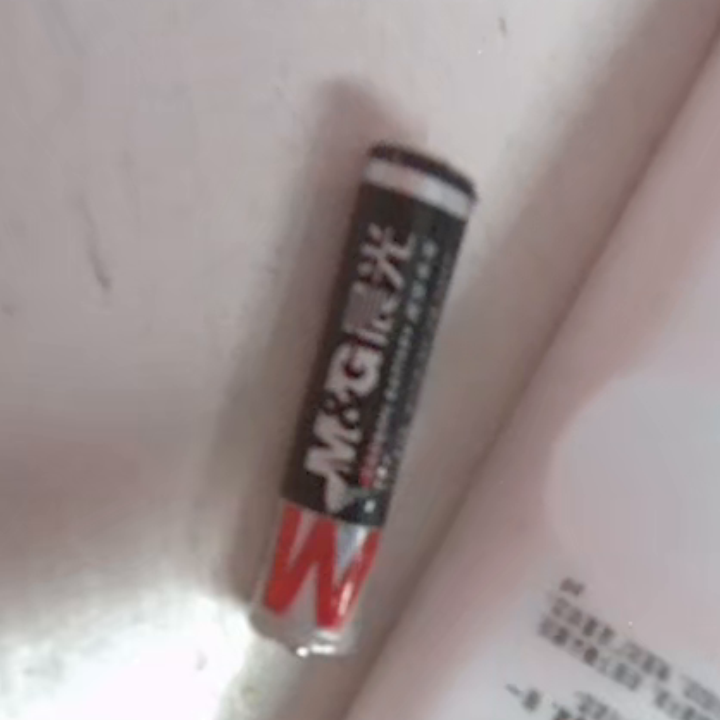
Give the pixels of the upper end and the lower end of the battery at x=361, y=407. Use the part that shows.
x=430, y=156 and x=293, y=650
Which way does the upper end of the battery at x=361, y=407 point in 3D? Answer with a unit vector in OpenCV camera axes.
(0.29, -0.95, -0.06)
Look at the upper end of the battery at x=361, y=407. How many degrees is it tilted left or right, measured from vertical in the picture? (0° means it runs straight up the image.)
16° right
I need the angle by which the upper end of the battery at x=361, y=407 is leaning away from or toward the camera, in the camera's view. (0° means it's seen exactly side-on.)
5° toward
